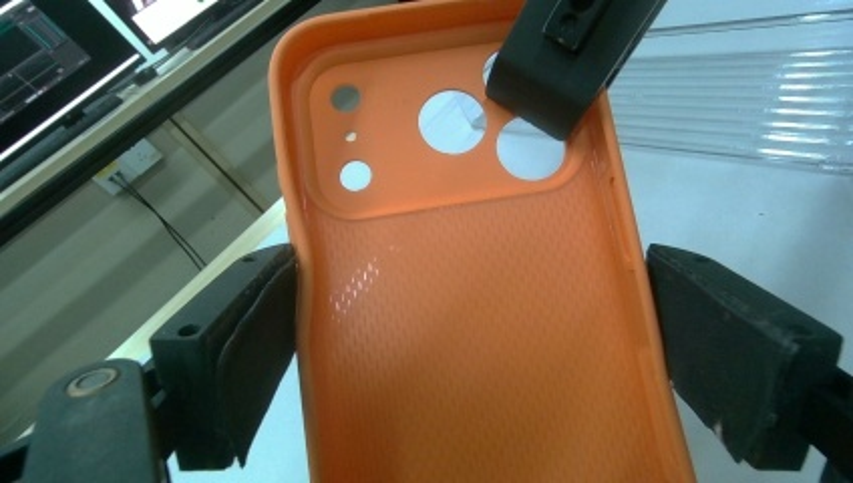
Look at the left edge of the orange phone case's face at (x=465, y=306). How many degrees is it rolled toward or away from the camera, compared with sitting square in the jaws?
1° away from the camera
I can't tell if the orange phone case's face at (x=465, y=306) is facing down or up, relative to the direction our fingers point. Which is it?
Up
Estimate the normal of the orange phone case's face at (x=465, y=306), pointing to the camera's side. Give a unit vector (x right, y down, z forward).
[-0.02, -0.20, -0.98]
